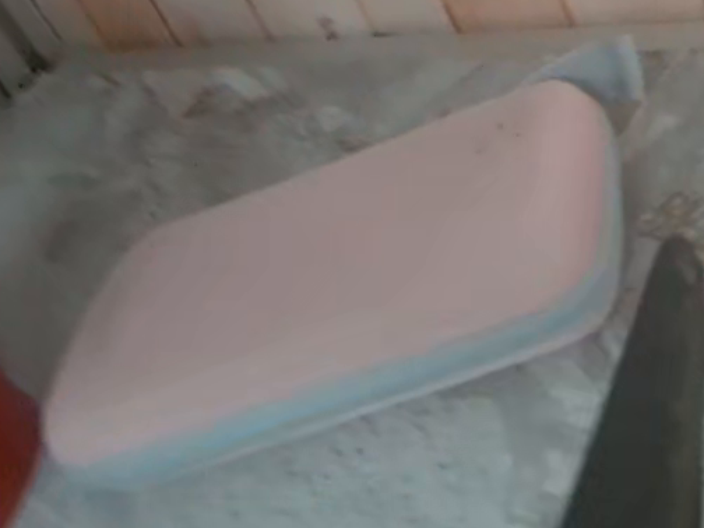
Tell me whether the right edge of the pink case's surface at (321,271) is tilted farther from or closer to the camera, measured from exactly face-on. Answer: Closer to the camera.
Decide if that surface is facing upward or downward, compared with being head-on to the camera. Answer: Upward.
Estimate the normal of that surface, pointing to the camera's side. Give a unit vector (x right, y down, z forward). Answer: x=-0.49, y=-0.48, z=-0.73
